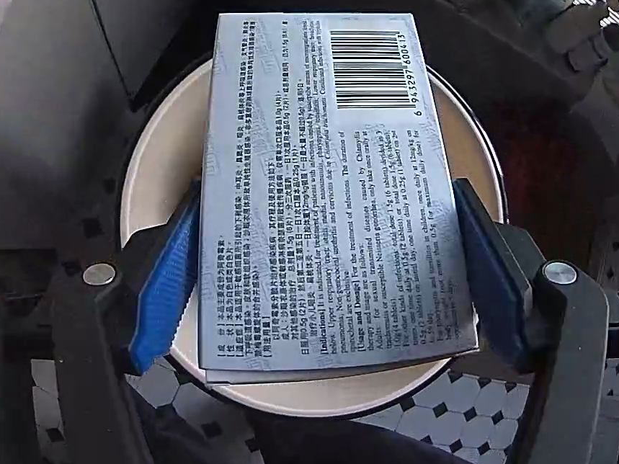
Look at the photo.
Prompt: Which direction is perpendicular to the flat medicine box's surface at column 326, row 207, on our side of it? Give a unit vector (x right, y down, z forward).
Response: x=0.05, y=-0.23, z=-0.97

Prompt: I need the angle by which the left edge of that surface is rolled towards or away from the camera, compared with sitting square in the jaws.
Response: Towards the camera by 4°.

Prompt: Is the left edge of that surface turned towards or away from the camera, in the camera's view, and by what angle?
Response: Towards the camera by 5°.

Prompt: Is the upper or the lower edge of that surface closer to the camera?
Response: The lower edge.

